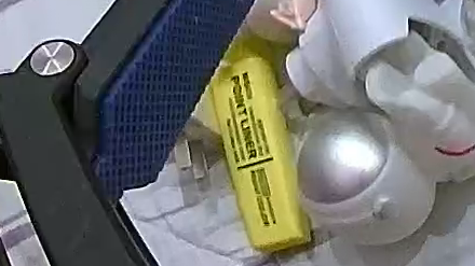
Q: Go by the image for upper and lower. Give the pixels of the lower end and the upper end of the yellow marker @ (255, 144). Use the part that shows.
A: (280, 250) and (237, 36)
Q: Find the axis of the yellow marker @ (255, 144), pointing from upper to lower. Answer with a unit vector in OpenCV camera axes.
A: (0.10, 0.92, -0.39)
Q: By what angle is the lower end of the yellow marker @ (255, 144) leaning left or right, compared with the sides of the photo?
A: 11° right.
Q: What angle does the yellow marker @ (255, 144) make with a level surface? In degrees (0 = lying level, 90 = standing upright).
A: 0°.
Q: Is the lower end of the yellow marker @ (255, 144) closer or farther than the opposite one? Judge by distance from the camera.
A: Closer.
